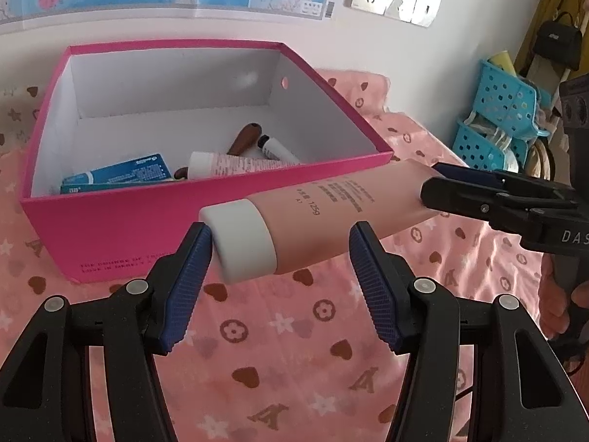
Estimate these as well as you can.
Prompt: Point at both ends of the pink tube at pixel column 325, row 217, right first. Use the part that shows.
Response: column 439, row 174 and column 207, row 251

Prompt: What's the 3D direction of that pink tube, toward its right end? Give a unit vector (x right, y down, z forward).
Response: [0.86, -0.26, 0.44]

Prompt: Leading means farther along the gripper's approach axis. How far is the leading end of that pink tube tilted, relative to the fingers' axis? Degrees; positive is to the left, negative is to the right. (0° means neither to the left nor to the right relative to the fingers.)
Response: -62

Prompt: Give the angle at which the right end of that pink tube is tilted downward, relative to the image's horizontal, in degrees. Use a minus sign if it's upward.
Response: -18

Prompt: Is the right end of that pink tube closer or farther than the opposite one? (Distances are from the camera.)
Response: farther

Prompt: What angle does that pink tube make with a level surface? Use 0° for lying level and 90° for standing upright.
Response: 2°

